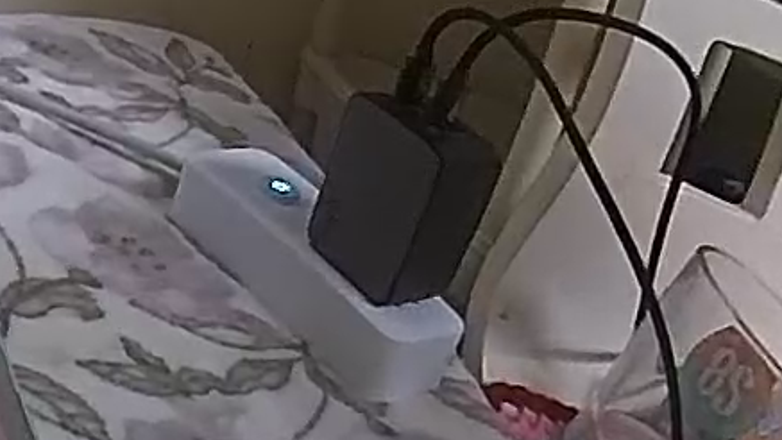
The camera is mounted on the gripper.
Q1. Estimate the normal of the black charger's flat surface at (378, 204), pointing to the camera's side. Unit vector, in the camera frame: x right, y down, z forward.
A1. (-0.60, 0.13, -0.79)

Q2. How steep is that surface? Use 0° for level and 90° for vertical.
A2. 87°

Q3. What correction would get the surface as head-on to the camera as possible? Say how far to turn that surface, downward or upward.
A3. Turn it 9° up

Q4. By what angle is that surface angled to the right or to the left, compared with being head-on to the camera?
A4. 38° left

